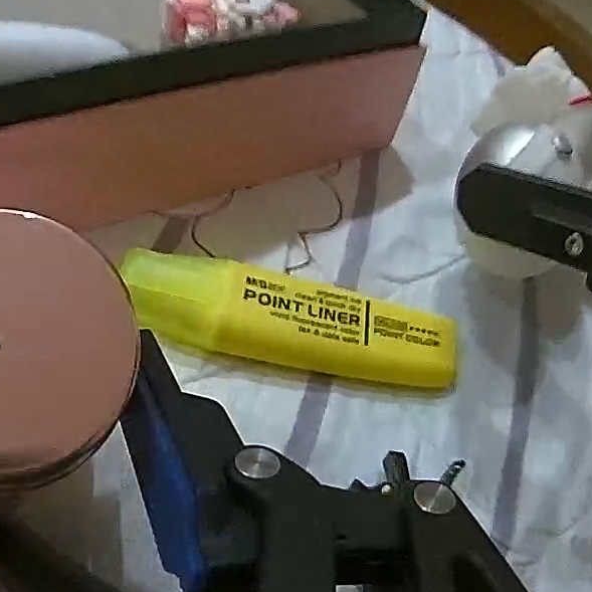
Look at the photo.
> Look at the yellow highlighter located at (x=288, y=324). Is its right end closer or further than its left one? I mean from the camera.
Further.
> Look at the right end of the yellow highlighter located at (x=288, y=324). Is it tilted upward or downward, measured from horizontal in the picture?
Down.
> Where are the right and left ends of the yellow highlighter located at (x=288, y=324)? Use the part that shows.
(x=458, y=368) and (x=115, y=275)
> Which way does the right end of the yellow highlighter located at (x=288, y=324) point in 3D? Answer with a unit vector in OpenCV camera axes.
(0.95, 0.26, 0.19)
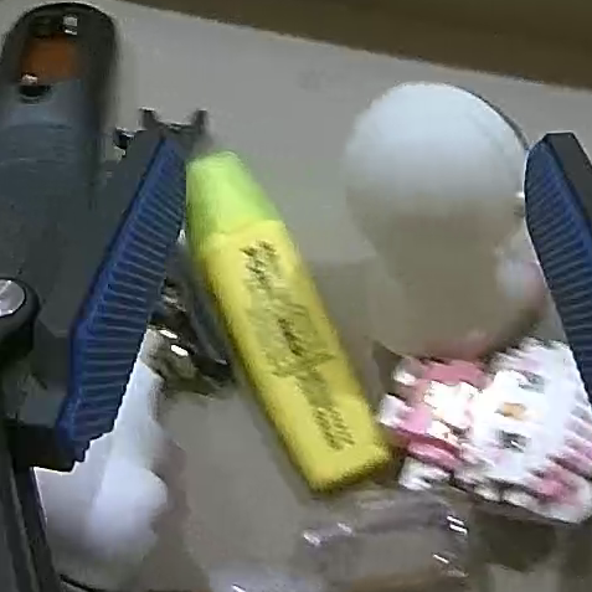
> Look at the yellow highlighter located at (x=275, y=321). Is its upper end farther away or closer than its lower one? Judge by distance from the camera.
Farther away.
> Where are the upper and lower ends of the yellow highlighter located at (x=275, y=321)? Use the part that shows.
(x=204, y=156) and (x=354, y=480)
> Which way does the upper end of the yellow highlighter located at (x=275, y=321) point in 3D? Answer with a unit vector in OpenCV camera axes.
(-0.39, -0.84, 0.38)
